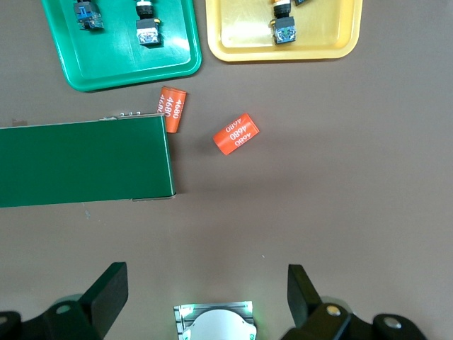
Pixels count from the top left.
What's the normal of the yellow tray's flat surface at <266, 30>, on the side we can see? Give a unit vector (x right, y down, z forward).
[0.00, 0.30, -0.96]

